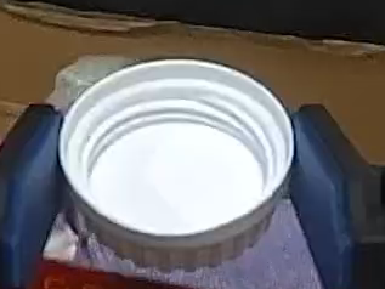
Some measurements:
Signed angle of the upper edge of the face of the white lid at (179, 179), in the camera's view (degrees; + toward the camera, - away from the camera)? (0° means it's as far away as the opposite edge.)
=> -42
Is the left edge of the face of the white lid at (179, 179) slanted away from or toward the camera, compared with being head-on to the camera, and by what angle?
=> 4° toward the camera
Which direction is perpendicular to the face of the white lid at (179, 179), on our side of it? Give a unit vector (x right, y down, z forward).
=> (0.07, -0.69, -0.72)
